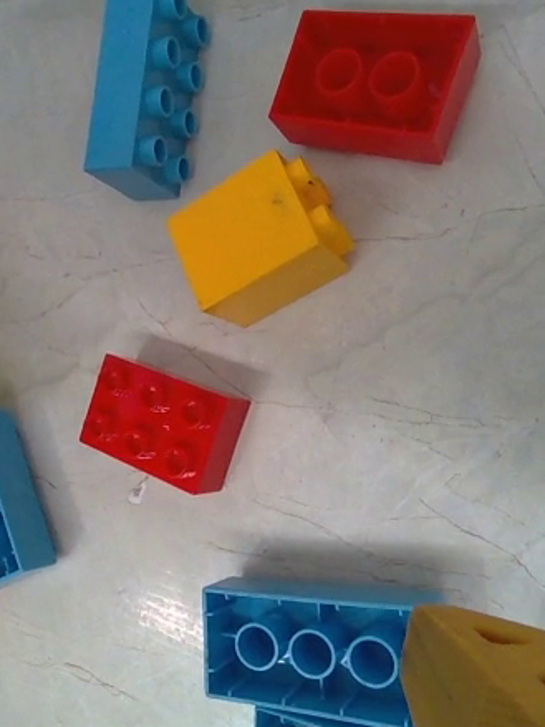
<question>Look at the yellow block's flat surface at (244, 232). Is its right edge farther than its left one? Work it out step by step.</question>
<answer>Normal (right, down, forward): (-0.36, -0.11, -0.93)
Result: No.</answer>
